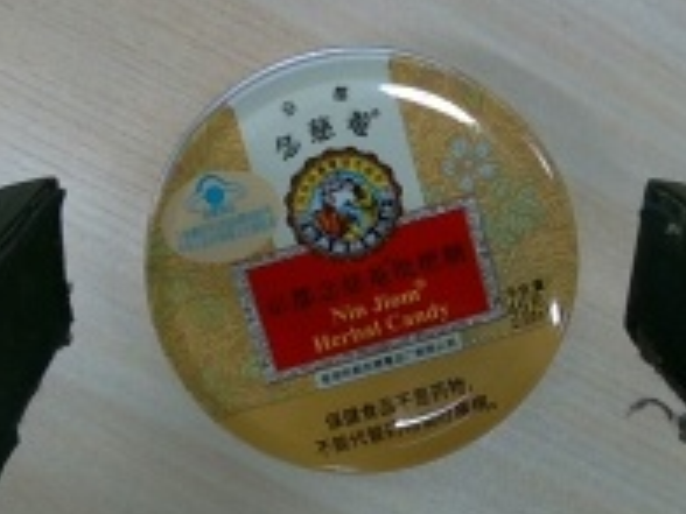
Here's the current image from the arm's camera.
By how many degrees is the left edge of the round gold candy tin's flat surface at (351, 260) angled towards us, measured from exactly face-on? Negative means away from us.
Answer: 7
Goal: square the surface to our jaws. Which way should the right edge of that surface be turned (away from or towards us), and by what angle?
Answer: Turn it 1° towards us
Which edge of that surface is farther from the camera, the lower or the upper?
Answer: Lower
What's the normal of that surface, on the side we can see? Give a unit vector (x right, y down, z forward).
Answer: (0.11, 0.26, -0.96)
